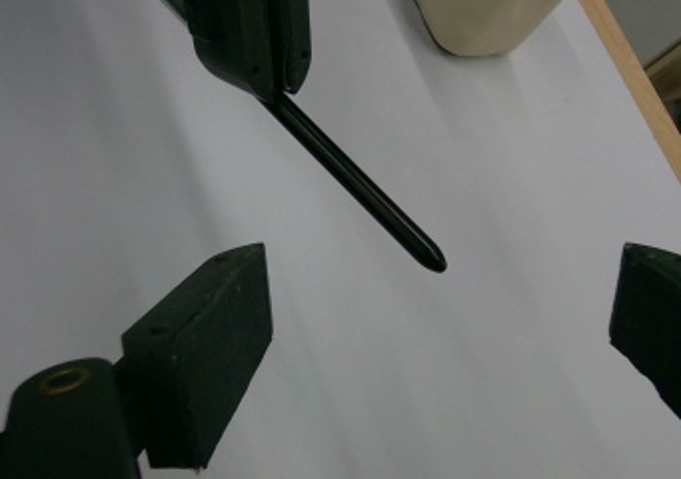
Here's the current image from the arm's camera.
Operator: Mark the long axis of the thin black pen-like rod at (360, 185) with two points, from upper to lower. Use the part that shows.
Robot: (270, 94) and (444, 270)
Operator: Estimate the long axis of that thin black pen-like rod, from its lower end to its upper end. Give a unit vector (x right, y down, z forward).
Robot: [-0.68, -0.71, 0.17]
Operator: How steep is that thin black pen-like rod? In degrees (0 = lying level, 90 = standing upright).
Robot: 7°
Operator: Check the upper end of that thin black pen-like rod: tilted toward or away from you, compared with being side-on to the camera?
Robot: away from me
